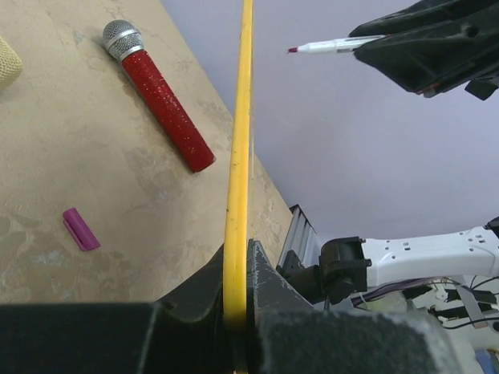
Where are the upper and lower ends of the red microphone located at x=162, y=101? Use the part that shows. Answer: x=110, y=22 and x=206, y=167
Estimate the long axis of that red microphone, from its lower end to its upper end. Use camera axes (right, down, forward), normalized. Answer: x=-0.51, y=-0.82, z=-0.24
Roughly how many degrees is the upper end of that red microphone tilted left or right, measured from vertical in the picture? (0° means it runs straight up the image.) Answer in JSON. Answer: {"direction": "left", "degrees": 33}
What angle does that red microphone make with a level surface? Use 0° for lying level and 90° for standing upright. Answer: 2°
